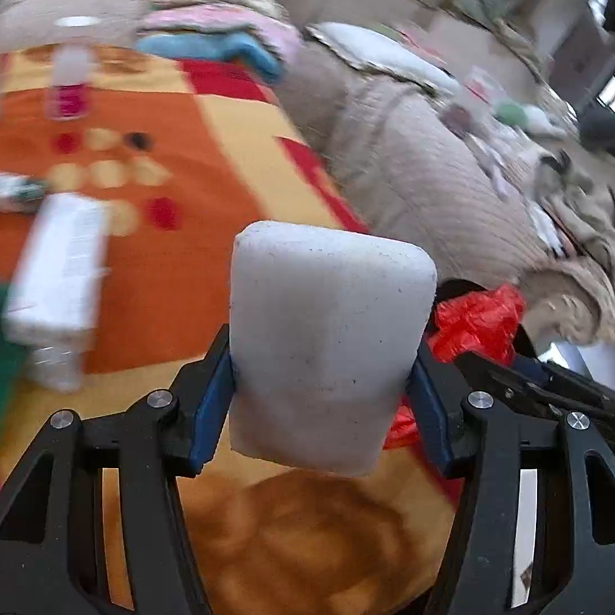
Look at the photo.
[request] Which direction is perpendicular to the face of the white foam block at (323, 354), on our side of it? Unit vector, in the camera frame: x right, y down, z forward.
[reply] (-0.10, 0.40, -0.91)
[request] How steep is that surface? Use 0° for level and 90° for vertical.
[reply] 62 deg
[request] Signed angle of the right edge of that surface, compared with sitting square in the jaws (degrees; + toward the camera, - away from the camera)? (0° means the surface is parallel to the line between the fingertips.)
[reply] 5
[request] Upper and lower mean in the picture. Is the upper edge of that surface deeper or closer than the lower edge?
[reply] Closer
